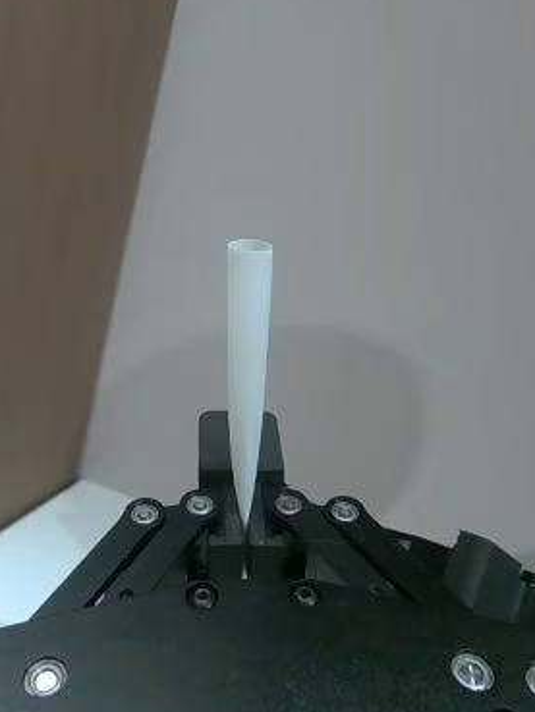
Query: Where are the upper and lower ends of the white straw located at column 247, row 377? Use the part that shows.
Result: column 251, row 240 and column 244, row 521
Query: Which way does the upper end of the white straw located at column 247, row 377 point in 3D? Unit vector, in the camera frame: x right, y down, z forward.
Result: (0.03, -0.95, -0.32)
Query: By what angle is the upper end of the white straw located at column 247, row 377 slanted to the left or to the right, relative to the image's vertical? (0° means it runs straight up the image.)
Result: 1° to the right
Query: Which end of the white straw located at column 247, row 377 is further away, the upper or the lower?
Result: The lower end
